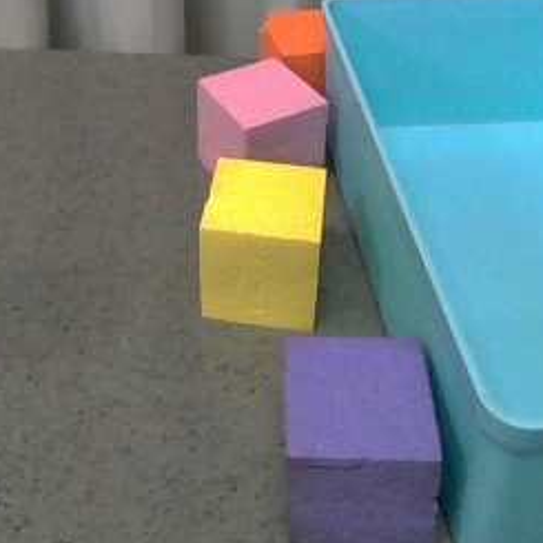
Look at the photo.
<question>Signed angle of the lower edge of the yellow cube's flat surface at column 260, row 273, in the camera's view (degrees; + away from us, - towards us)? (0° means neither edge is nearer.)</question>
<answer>44</answer>
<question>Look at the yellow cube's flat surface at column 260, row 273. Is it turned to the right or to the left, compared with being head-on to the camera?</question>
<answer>left</answer>
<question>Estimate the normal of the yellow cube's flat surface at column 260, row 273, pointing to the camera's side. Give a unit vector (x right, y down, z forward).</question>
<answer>(-0.12, 0.68, -0.72)</answer>
